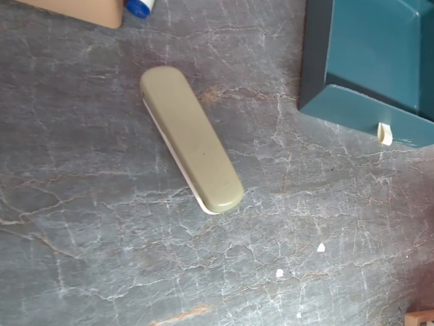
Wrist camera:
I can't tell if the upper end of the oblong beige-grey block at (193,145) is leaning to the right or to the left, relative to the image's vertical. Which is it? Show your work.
Ends: upper (152,67); lower (228,210)
Result: Left

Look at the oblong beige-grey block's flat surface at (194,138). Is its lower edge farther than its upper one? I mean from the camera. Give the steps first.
Normal (right, down, forward): x=0.14, y=-0.24, z=-0.96
Result: No

